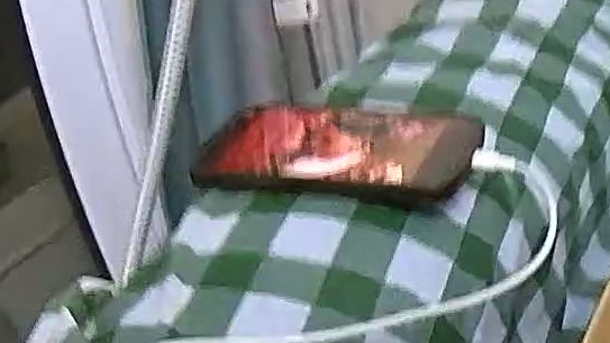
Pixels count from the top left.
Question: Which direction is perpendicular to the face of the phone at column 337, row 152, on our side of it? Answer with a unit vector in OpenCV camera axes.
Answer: x=-0.16, y=-0.84, z=-0.52

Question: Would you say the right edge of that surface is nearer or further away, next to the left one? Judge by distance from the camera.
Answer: nearer

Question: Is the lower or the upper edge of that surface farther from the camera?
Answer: the upper edge

